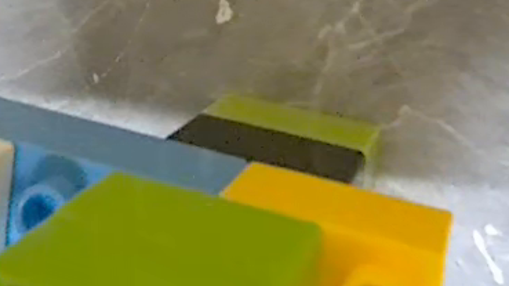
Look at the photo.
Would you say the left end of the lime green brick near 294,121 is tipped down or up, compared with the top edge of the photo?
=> Up.
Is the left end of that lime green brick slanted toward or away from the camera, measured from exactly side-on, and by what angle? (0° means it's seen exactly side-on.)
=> Away from the camera by 15°.
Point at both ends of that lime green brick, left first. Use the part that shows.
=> 209,101 and 381,140
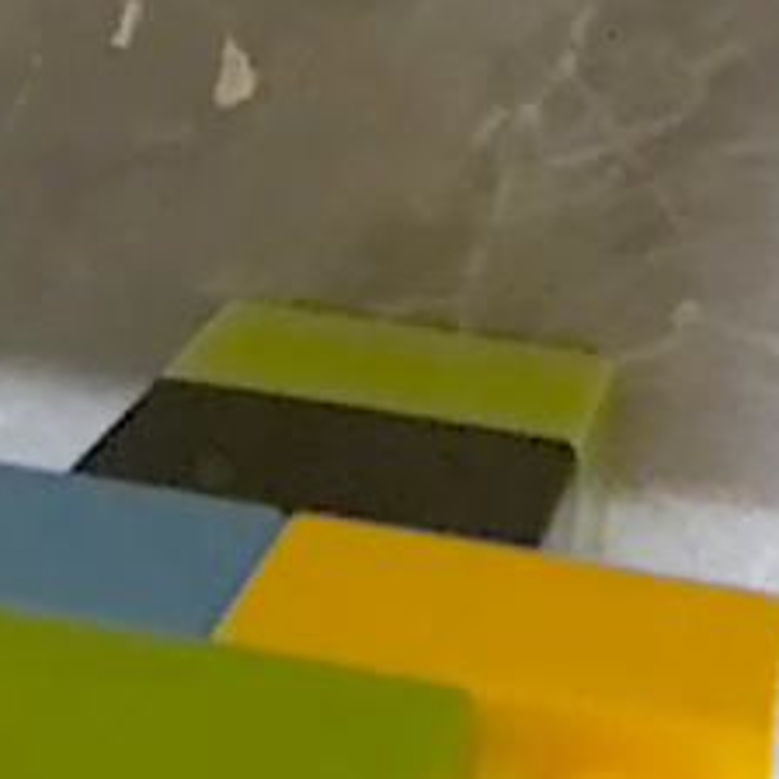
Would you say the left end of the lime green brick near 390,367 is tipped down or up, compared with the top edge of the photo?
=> Up.
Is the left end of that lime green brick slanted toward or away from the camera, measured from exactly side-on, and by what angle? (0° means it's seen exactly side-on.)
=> Away from the camera by 12°.
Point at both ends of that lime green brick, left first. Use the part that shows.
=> 173,332 and 608,403
